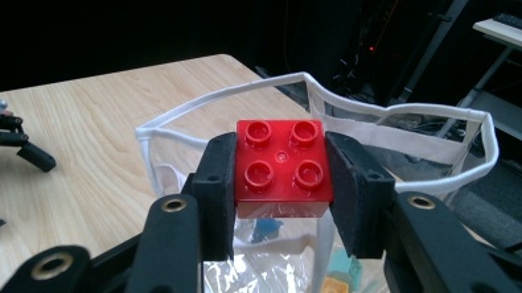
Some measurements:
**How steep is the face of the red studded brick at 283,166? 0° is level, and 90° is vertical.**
22°.

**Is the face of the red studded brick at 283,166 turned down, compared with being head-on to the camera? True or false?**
False.

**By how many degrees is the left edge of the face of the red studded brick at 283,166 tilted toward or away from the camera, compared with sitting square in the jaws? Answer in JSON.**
{"direction": "away", "degrees": 1}

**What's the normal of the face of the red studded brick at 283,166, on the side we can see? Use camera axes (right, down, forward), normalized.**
(0.01, -0.50, -0.86)

